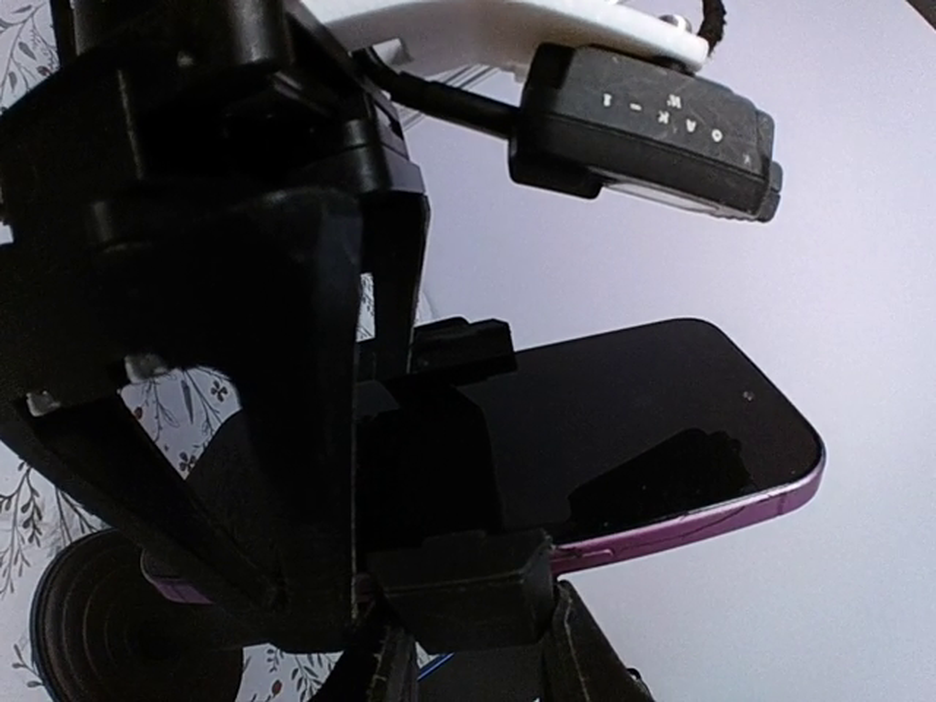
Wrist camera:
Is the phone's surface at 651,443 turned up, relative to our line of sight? yes
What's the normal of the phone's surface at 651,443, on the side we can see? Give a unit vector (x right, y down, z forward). [-0.24, -0.86, -0.46]
